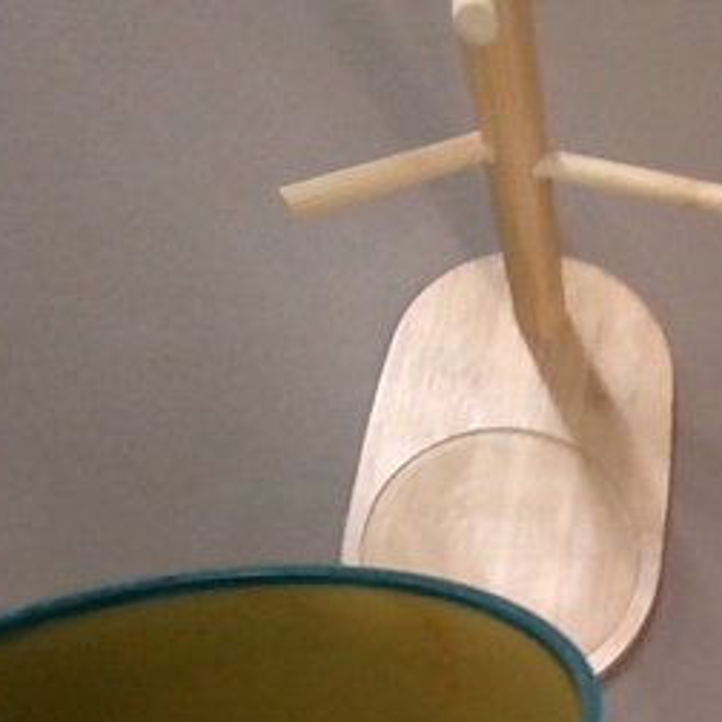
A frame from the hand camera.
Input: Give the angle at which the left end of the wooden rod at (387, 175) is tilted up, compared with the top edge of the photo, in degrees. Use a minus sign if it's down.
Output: -16
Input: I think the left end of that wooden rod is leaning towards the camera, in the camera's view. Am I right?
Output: yes
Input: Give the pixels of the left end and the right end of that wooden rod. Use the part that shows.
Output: (285, 205) and (486, 146)
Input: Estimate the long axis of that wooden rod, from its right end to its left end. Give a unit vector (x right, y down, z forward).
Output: [-0.84, 0.38, -0.38]
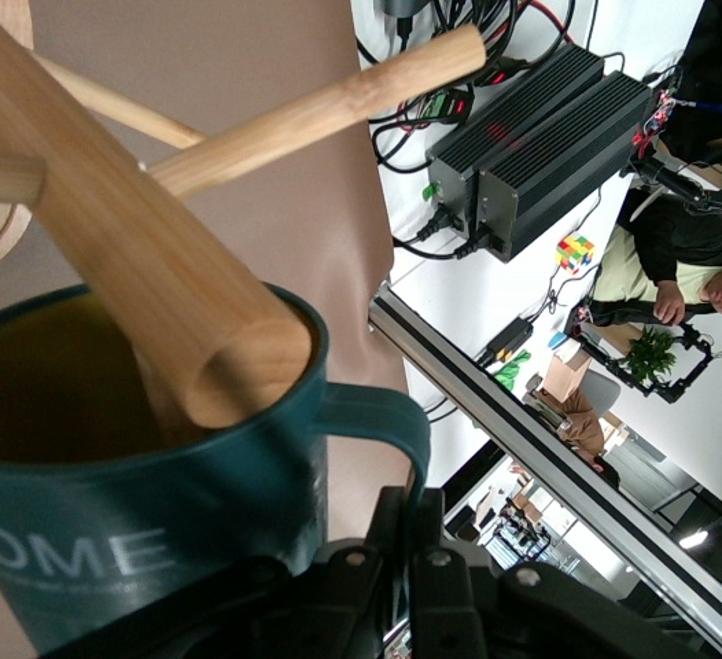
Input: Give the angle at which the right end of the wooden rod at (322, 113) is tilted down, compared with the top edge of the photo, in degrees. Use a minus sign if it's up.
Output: -24
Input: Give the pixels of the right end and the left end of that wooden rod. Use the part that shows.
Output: (482, 41) and (160, 187)
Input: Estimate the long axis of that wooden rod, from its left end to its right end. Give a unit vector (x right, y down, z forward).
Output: [0.89, -0.46, 0.00]
